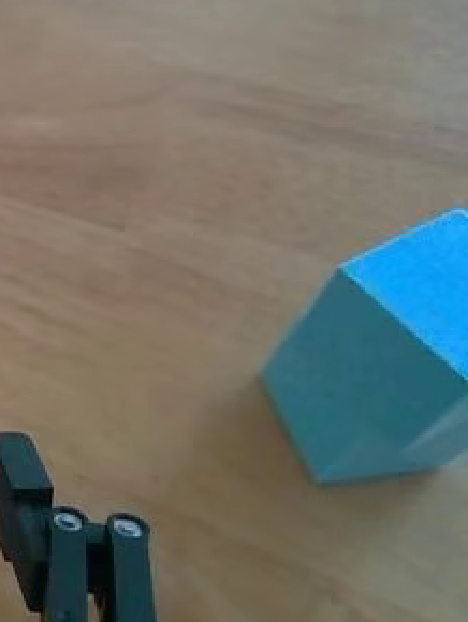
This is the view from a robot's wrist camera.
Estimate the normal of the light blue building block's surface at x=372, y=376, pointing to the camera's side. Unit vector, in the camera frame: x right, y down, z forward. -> (-0.77, 0.41, -0.49)
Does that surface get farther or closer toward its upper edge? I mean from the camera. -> closer
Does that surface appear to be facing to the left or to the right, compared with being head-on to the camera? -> to the left
